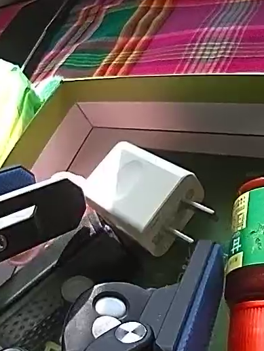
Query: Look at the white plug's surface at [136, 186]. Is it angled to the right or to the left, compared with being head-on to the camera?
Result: to the left
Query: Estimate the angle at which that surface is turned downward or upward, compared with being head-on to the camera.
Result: 37° upward
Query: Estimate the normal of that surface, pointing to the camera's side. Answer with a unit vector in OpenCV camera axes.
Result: x=-0.42, y=-0.57, z=-0.71
